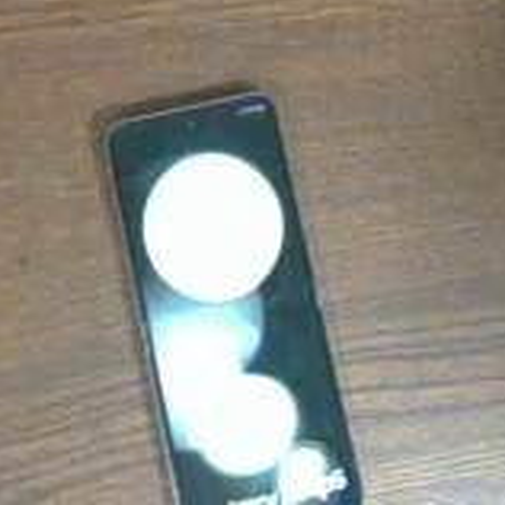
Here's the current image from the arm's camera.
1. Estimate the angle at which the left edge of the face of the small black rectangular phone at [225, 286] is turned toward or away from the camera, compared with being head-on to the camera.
Toward by 12°
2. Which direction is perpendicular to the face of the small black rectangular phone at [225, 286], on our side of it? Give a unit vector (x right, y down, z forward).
x=0.23, y=0.04, z=-0.97
